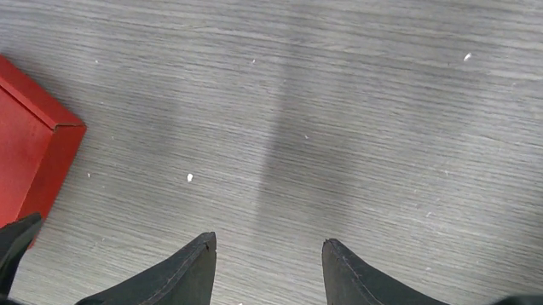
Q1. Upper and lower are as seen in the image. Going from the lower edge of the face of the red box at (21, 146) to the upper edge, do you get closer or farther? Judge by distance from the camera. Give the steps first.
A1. Normal (right, down, forward): [-0.23, 0.12, -0.97]
Result: Closer.

